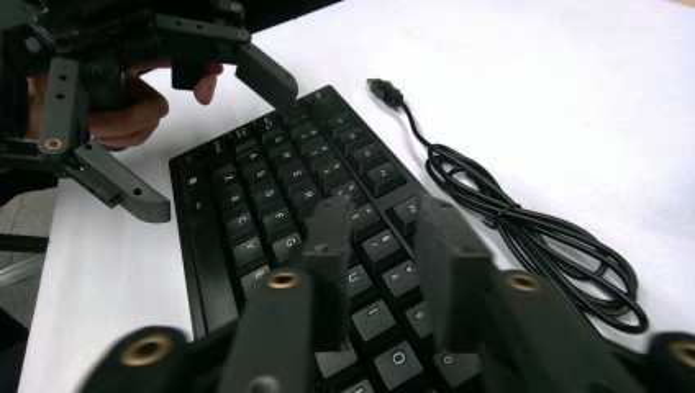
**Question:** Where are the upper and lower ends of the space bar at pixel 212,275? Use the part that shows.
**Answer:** 202,225 and 223,327

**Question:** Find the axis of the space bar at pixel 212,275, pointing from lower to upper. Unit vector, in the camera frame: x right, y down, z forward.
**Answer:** [-0.41, -0.66, 0.64]

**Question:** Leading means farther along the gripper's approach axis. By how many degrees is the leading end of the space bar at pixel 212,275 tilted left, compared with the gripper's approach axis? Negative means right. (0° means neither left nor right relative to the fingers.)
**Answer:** 27

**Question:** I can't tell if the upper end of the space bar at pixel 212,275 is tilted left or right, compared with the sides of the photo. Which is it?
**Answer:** Left

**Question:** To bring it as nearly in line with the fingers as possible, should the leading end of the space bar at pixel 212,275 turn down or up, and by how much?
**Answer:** Turn it down by 28 degrees

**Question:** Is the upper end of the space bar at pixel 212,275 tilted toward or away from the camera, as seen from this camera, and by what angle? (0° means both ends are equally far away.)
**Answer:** Away by 37 degrees

